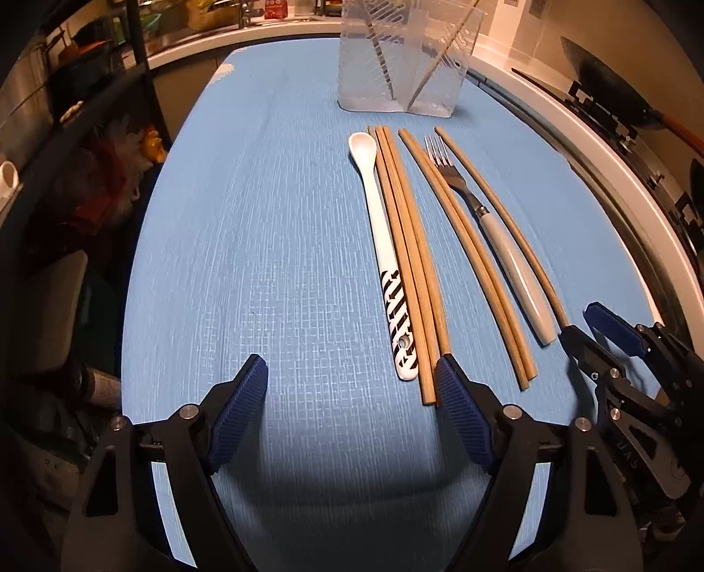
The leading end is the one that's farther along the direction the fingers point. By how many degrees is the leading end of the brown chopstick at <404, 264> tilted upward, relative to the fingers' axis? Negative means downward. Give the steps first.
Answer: Ends: upper <369, 126>; lower <429, 404>
Axis, lower to upper (right, down, forward): (-0.08, -0.88, 0.48)
Fingers: (-0.01, -0.26, 0.96)
Result: 46
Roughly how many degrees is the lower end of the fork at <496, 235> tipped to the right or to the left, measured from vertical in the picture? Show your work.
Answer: Ends: lower <552, 341>; upper <422, 139>
Result: 33 degrees right
